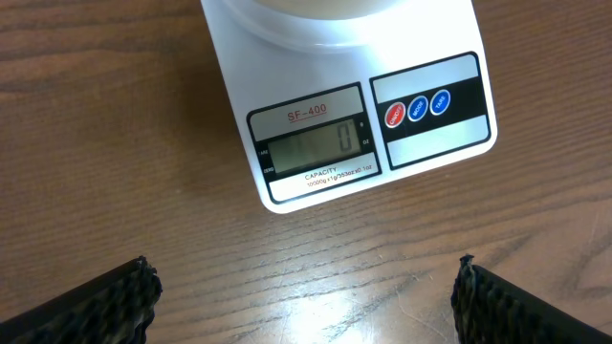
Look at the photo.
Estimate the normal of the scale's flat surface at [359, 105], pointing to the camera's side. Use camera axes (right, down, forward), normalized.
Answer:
[0.10, 0.11, -0.99]
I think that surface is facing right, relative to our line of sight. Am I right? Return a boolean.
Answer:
true
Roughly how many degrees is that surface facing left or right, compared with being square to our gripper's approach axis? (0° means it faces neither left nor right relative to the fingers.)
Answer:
7° right
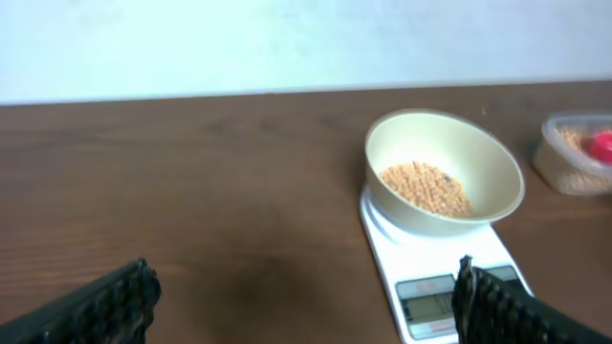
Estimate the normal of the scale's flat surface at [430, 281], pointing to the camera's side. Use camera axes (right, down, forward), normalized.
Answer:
[0.09, -0.60, -0.79]
